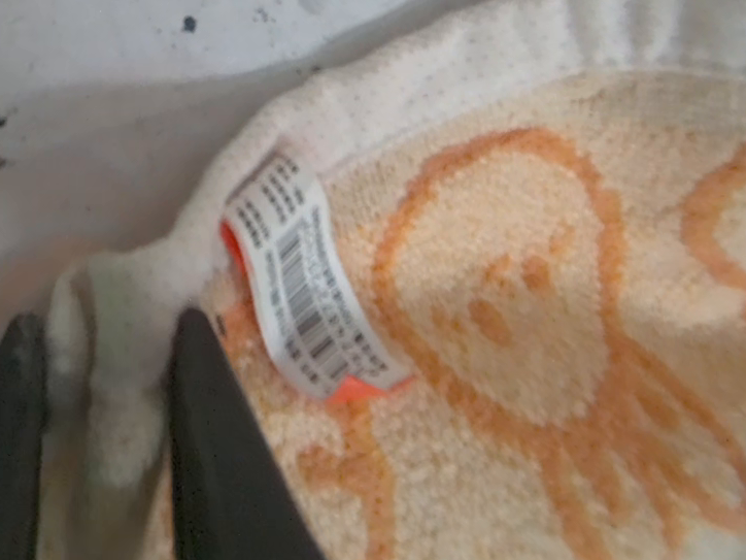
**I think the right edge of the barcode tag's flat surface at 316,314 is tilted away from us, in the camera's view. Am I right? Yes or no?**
yes

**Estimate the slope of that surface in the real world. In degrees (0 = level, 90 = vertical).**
9°

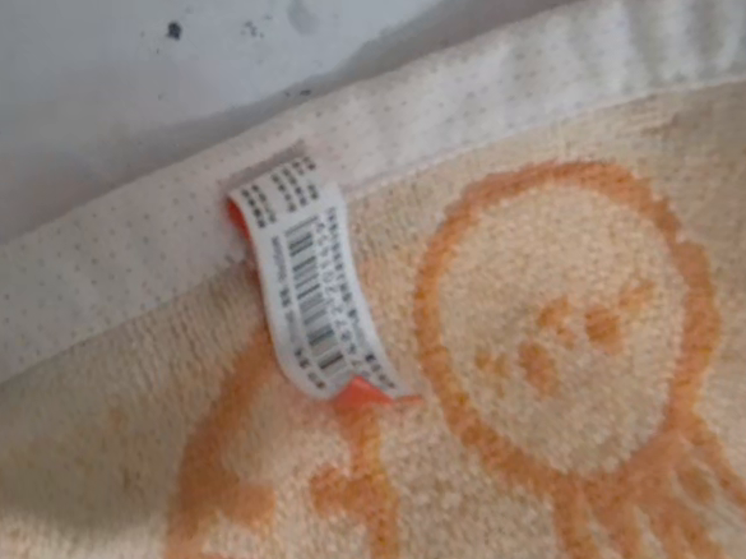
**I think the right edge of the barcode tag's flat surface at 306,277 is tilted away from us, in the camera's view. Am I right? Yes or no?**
yes

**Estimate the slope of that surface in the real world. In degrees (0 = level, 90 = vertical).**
3°

